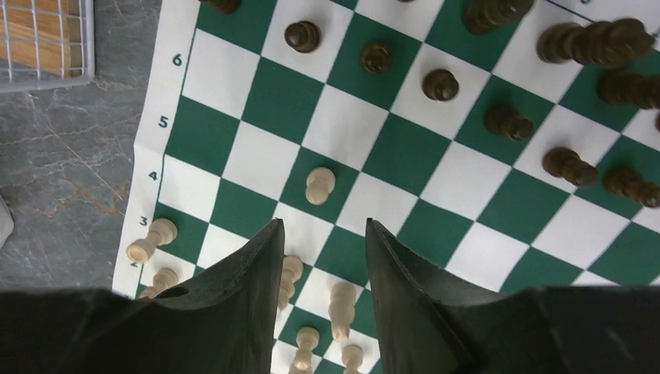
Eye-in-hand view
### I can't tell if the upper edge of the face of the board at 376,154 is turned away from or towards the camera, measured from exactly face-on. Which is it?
towards the camera

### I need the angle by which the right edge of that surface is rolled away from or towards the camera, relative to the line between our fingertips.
7 degrees towards the camera

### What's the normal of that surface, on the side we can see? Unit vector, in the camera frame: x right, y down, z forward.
x=-0.12, y=0.37, z=-0.92

